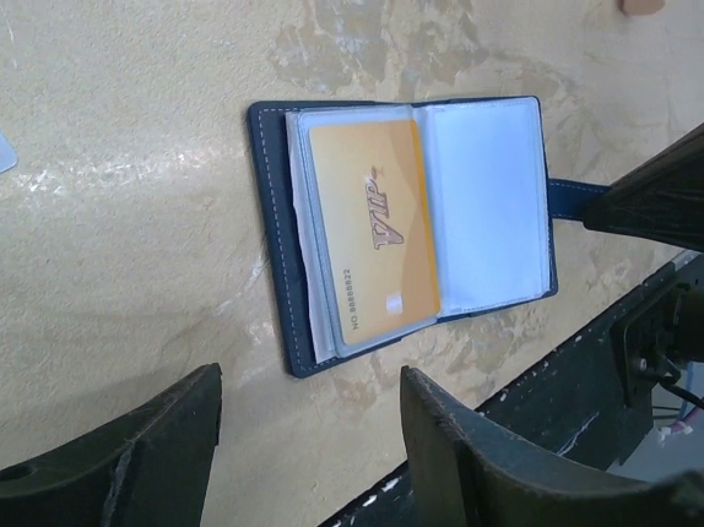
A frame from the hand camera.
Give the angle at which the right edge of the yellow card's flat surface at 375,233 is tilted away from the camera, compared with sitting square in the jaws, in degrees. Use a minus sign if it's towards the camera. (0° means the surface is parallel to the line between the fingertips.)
34

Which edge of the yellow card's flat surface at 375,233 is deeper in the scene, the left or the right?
Right.

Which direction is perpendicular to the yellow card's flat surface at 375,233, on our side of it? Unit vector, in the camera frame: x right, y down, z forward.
x=0.59, y=0.02, z=-0.80

